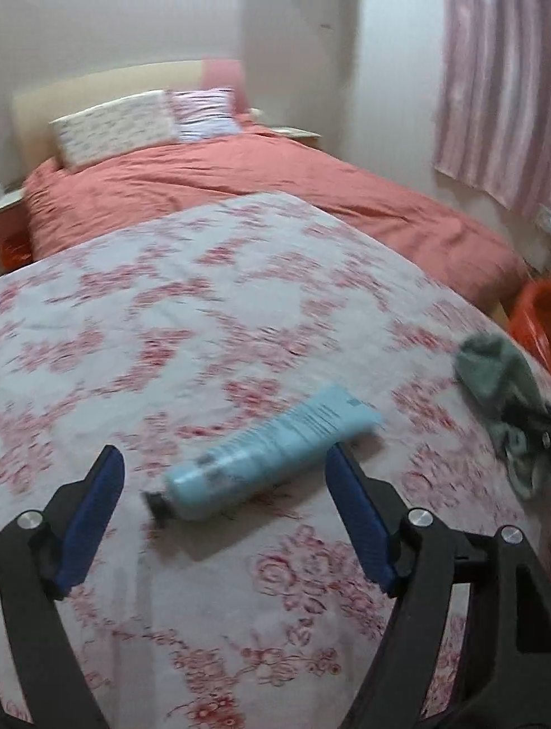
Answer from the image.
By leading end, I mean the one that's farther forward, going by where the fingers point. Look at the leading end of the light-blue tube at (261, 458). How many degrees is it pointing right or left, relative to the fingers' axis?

61 deg right

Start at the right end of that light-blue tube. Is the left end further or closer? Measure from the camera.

closer

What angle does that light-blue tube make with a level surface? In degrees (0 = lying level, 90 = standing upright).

5 deg

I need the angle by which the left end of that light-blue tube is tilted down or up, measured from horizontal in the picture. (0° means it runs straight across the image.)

29 deg down

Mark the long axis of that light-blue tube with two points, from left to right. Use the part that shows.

(151, 514) and (368, 393)

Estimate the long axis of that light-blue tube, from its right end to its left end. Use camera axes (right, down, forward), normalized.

[-0.78, 0.34, -0.53]

